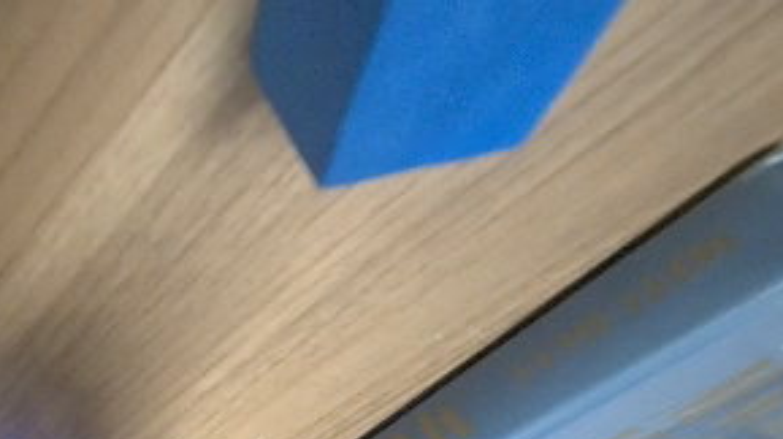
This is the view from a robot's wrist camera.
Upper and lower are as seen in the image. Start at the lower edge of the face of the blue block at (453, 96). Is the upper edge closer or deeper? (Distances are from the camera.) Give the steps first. Normal (right, down, forward): (0.42, 0.70, -0.58)
Result: closer
